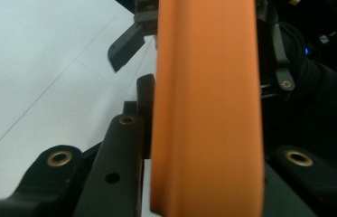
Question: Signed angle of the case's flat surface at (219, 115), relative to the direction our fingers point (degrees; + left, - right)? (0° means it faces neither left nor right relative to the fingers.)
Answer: 5

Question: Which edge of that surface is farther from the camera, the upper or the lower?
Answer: the upper edge

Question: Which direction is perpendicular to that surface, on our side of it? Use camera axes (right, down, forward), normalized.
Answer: (0.03, -0.20, -0.98)

